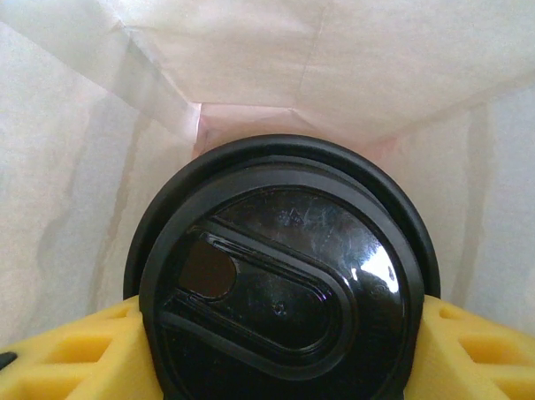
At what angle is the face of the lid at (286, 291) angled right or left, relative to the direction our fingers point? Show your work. Normal (right, down, forward): [-0.04, 0.03, -1.00]
Fingers: [0.04, -0.46, 0.88]
Result: right by 1 deg
